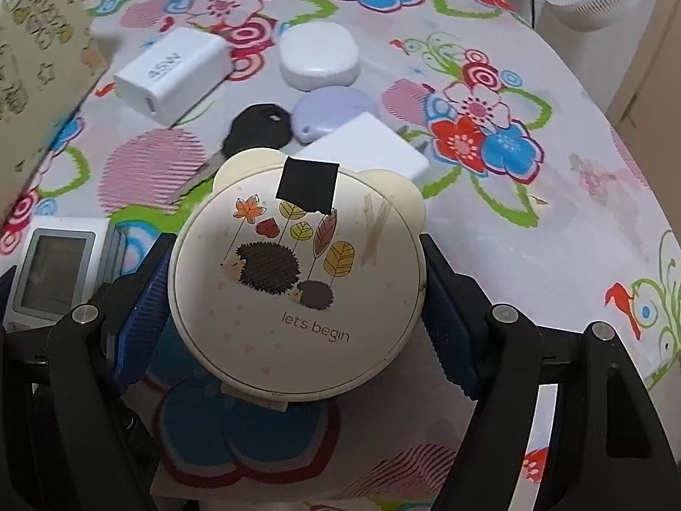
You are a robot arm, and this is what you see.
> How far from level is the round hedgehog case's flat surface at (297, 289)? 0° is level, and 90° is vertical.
3°
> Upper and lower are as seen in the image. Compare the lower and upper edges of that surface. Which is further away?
the upper edge
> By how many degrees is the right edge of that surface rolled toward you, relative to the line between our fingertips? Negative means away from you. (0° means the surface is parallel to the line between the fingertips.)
5
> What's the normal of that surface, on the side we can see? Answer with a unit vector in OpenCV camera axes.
(0.02, -0.37, -0.93)
